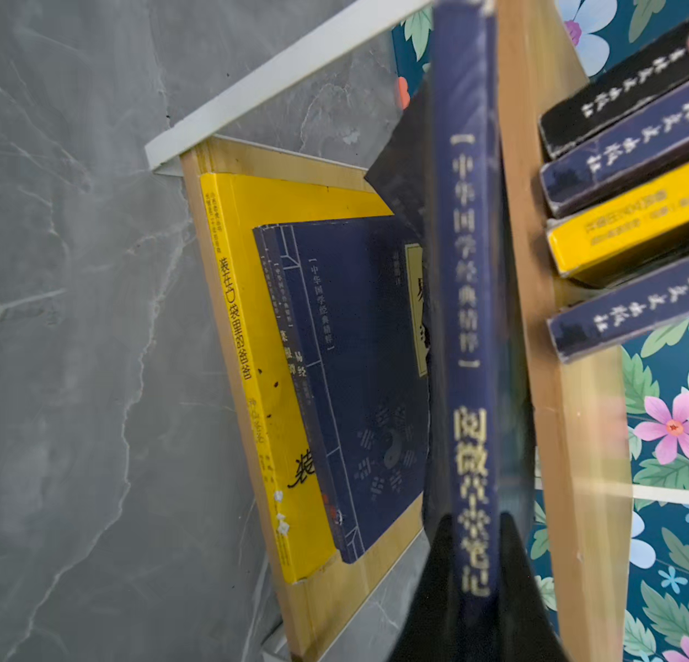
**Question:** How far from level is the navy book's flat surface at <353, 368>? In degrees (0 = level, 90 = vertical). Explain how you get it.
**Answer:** Normal (right, down, forward): (0.65, -0.01, -0.76)
Up: (0.70, -0.05, -0.71)
Result: 5 degrees

